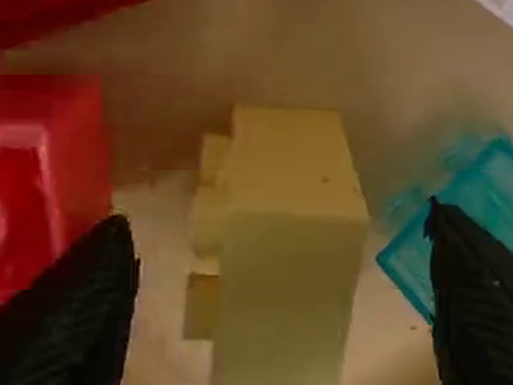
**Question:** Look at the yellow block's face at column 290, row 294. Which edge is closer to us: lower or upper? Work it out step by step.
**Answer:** Normal (right, down, forward): x=0.02, y=0.54, z=-0.84
Result: the upper edge

